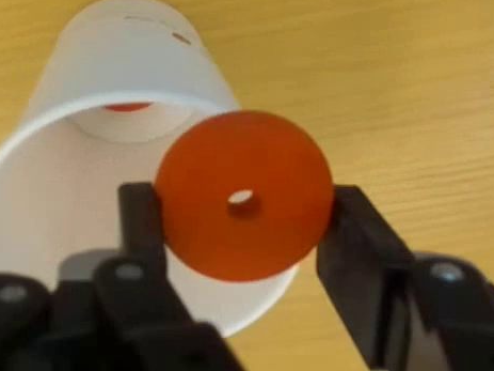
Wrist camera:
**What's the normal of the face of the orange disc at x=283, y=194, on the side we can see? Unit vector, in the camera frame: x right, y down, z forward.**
[0.15, 0.31, -0.94]

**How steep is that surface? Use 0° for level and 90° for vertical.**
15 degrees.

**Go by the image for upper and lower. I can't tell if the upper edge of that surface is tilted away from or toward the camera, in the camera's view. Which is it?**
Toward.

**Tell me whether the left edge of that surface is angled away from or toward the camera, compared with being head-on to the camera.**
Toward.

